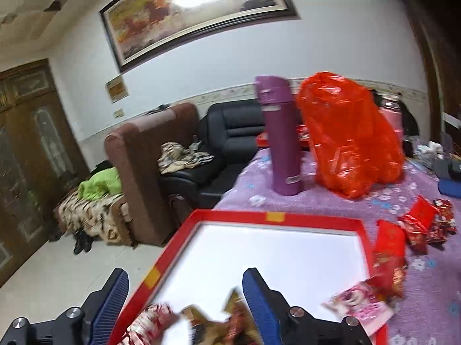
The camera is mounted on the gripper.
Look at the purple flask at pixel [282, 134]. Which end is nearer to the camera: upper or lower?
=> the upper end
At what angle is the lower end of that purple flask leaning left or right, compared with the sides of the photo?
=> right by 8°
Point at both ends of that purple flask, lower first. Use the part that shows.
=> [287, 195] and [271, 74]
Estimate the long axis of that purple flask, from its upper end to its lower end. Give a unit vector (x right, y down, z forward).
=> x=0.18, y=0.91, z=0.37
